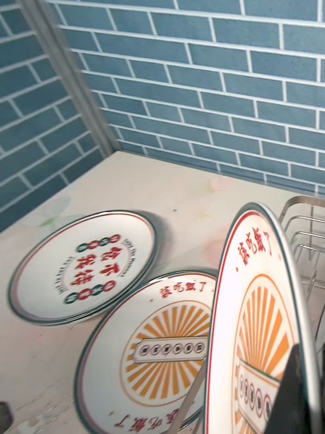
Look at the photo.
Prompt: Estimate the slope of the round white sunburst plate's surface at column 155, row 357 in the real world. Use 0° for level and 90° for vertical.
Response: 1 degree

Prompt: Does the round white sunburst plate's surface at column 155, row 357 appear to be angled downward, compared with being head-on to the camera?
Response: No

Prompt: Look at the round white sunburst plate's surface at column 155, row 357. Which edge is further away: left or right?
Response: Left

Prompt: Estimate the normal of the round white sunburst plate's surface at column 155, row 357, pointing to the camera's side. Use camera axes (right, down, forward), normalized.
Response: [-0.31, -0.71, -0.63]

